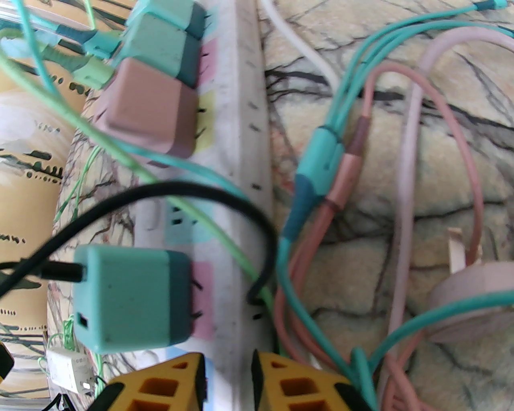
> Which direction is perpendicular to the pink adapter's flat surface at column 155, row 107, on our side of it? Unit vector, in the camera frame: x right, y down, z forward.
[0.77, -0.14, -0.62]
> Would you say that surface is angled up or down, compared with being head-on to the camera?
Up.
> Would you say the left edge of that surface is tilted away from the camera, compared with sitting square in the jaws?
No.
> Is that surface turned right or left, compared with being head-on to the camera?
Right.
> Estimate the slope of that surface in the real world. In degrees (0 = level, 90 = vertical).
86°.
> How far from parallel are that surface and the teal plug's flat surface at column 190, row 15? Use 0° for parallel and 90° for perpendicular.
3°.
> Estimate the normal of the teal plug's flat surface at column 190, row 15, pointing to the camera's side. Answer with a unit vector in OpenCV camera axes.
[0.81, -0.12, -0.58]
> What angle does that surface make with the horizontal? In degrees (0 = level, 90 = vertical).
89°.
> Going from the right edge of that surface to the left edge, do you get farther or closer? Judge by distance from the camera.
Closer.
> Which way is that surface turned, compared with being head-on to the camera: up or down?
Up.
